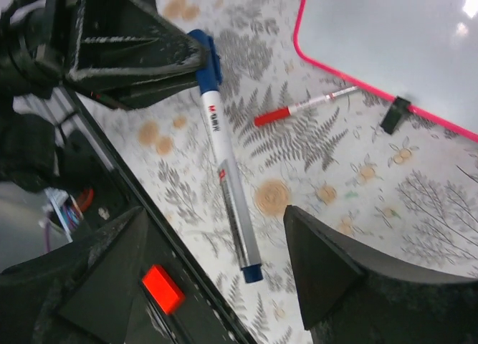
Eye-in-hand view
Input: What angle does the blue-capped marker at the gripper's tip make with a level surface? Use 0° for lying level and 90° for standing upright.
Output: 5 deg.
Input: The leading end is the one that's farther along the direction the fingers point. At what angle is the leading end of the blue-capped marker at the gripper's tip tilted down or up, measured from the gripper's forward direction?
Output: 23 deg up.
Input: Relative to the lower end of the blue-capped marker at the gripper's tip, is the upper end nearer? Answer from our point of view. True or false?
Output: False.
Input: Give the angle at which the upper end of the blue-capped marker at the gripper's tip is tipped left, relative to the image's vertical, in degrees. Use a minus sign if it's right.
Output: 13
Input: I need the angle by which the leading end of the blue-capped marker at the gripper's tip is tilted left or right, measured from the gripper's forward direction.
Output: 12 deg left.
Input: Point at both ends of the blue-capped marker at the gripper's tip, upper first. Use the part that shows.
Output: (197,29) and (253,282)
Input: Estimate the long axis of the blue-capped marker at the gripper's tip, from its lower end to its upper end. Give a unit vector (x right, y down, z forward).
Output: [-0.22, -0.93, 0.29]
